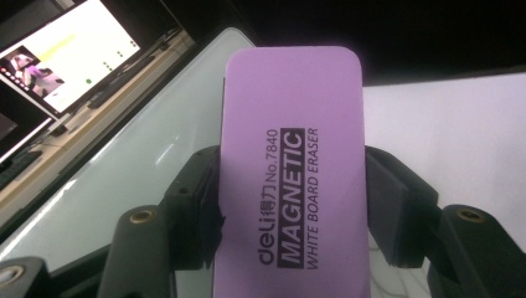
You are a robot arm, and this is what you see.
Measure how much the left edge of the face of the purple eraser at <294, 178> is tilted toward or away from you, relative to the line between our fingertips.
away from me by 2 deg
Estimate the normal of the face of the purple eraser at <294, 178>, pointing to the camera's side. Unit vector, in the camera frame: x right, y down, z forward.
(-0.04, -0.18, -0.98)
